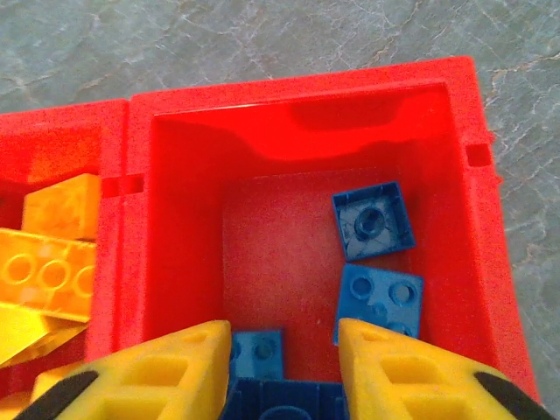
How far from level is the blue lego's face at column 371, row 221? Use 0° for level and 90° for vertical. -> 4°
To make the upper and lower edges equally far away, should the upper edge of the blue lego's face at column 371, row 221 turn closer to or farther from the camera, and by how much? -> turn it 8° closer to the camera
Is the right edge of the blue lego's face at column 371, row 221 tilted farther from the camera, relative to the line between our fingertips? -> nope
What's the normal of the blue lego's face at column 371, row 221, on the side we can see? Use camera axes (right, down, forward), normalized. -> [-0.17, -0.17, -0.97]
